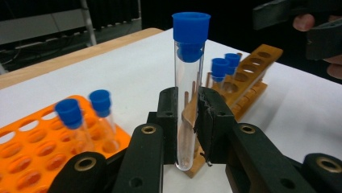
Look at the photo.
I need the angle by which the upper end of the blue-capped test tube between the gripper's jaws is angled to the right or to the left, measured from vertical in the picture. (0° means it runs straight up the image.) Right by 1 degree
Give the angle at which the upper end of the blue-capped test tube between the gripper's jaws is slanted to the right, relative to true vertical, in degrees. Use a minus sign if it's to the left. -6
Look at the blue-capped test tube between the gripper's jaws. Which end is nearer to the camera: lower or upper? Upper
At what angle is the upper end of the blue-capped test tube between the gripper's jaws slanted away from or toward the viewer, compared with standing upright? Away by 5 degrees
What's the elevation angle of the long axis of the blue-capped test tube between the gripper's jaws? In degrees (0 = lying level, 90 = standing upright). 82 degrees
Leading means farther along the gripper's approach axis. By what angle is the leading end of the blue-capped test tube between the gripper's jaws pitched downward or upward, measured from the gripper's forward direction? Down by 73 degrees
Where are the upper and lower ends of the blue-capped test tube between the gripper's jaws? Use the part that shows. column 189, row 12 and column 185, row 170
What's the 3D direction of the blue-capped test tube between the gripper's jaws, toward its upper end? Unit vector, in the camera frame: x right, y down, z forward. [-0.03, -0.83, -0.56]
